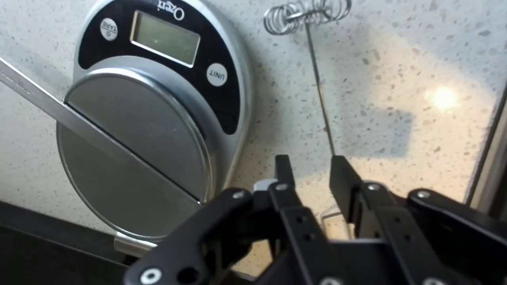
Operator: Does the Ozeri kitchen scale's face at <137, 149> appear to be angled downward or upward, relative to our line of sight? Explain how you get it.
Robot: Normal (right, down, forward): x=-0.29, y=0.30, z=-0.91
Result: Downward
